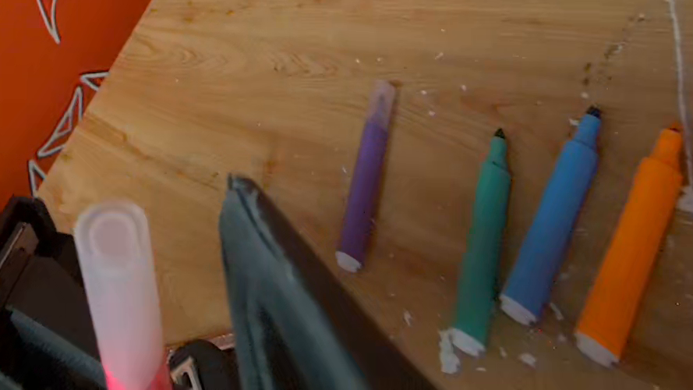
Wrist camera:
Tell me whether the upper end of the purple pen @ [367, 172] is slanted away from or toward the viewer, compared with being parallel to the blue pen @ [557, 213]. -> away
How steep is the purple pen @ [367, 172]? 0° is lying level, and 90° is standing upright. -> 0°
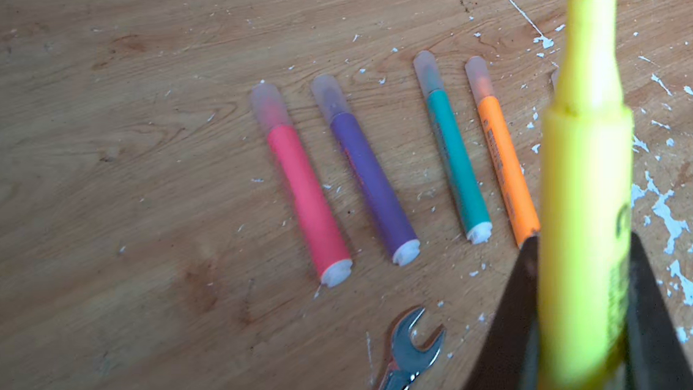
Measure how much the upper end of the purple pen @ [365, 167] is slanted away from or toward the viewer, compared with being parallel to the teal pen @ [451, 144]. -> 1° away
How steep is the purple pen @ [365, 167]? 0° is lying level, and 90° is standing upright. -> 1°
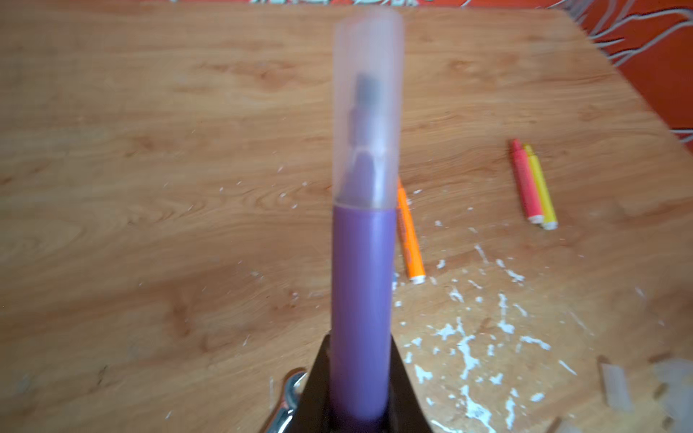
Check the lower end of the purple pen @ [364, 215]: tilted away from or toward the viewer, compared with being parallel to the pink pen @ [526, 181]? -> away
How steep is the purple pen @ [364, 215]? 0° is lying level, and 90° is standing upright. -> 33°
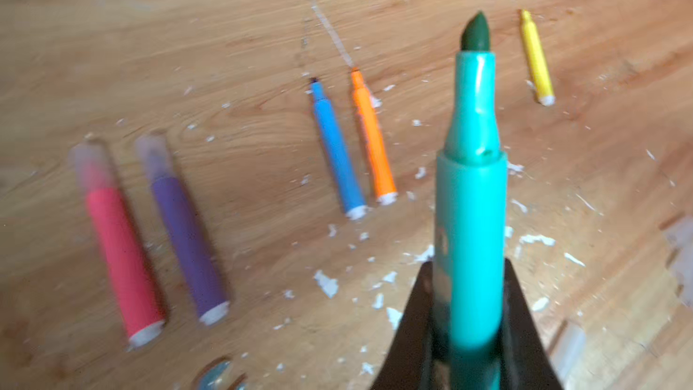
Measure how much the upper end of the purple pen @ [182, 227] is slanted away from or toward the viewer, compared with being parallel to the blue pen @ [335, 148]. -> 5° away
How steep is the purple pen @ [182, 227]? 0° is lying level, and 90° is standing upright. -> 1°
